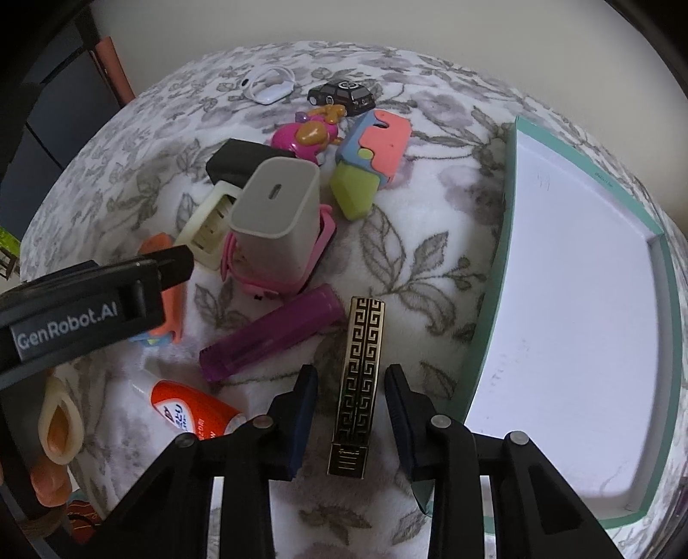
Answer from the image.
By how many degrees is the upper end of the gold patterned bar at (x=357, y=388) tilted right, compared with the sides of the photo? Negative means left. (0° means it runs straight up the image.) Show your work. Ends: upper (x=368, y=297); lower (x=346, y=477)
Result: 7
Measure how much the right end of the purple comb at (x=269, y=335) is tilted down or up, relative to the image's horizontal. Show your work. Ends: right (x=338, y=299); left (x=201, y=372)
Result: up by 28 deg
